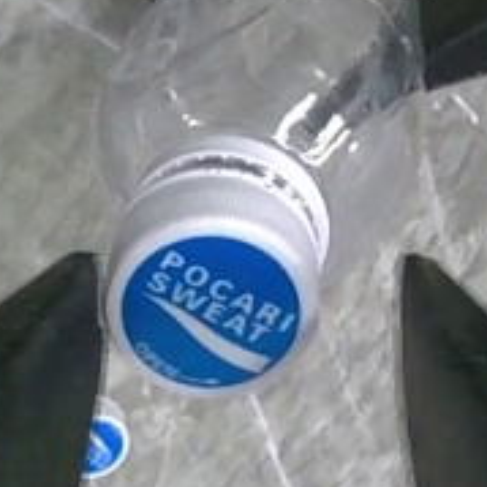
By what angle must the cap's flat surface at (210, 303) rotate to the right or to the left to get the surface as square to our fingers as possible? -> Turn it 1 deg to the left
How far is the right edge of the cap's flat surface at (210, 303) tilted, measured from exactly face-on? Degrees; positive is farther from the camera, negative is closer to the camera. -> -4
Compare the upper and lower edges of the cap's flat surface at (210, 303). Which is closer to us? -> The upper edge
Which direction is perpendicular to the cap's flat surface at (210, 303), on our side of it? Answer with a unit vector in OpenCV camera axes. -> [-0.03, 0.46, -0.89]
